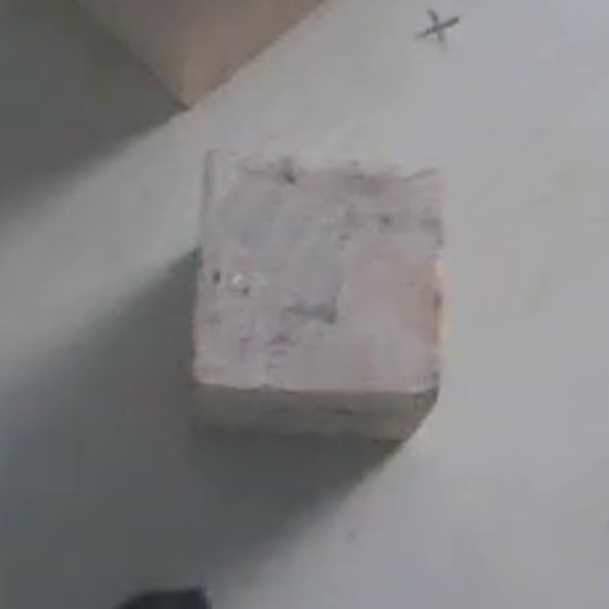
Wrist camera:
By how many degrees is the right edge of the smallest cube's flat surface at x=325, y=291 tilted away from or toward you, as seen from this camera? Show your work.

Normal (right, down, forward): x=0.03, y=-0.28, z=-0.96
Result: 3 degrees away

